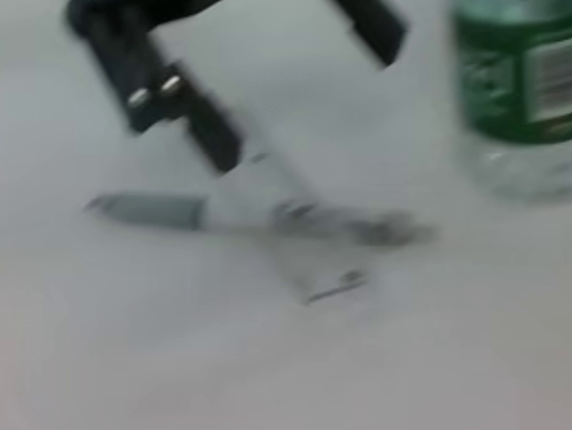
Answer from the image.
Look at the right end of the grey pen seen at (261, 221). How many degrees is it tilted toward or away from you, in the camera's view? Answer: 20 degrees toward
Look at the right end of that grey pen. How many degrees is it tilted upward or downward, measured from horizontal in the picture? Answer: 4 degrees down
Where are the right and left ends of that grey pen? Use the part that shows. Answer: (434, 232) and (89, 210)
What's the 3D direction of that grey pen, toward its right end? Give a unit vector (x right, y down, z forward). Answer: x=0.95, y=0.06, z=-0.31
